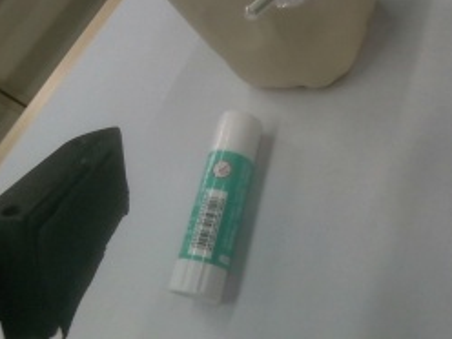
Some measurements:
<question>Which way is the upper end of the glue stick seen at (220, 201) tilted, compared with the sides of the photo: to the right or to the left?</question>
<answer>Right.</answer>
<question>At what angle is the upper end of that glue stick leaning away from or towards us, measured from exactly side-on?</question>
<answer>Away by 18 deg.</answer>
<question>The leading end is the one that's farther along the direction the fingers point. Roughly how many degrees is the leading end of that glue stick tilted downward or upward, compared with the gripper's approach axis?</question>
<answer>Up by 41 deg.</answer>
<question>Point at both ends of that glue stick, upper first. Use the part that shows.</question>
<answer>(243, 113) and (195, 298)</answer>
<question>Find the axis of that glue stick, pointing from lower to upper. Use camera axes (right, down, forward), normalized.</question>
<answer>x=0.24, y=-0.90, z=0.37</answer>
